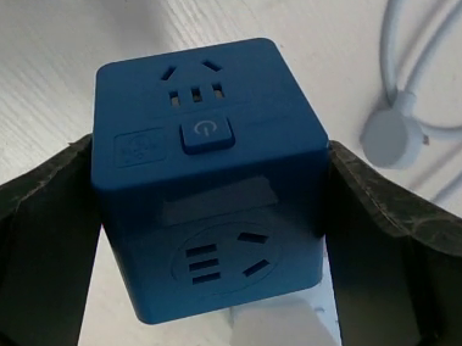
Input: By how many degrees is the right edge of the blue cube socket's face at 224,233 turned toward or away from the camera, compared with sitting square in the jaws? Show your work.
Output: Normal (right, down, forward): x=0.19, y=0.66, z=-0.73
Line between the fingertips: x=1.00, y=0.00, z=-0.01
Result: 12 deg away
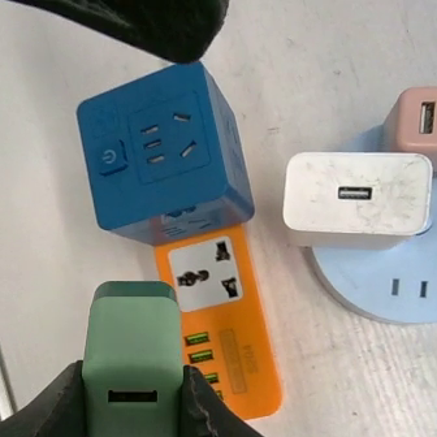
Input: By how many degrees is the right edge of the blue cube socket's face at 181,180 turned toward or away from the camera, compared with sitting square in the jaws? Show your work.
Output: Normal (right, down, forward): x=-0.22, y=-0.17, z=-0.96
Line between the fingertips: x=0.99, y=0.02, z=0.12
Result: 20 deg toward
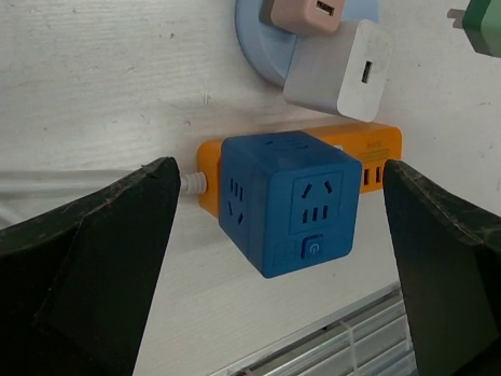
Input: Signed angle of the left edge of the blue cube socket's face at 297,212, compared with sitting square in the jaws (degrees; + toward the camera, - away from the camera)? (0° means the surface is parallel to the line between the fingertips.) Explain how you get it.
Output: Normal (right, down, forward): x=0.43, y=0.37, z=-0.83
Line between the fingertips: x=0.99, y=0.01, z=-0.11
Result: 31
